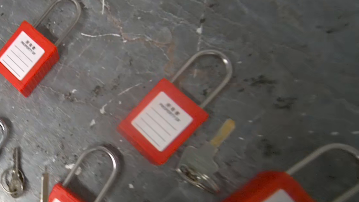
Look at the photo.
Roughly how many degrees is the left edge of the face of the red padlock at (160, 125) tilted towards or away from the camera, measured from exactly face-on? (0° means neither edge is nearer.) Towards by 15 degrees.
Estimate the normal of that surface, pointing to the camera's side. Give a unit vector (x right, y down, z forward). [0.32, -0.22, -0.92]
